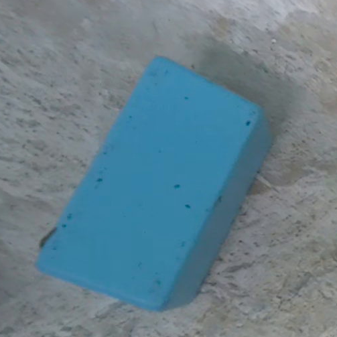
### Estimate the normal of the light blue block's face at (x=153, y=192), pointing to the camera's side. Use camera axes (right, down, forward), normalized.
x=-0.25, y=-0.17, z=-0.95

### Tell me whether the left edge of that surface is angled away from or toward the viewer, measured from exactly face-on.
away

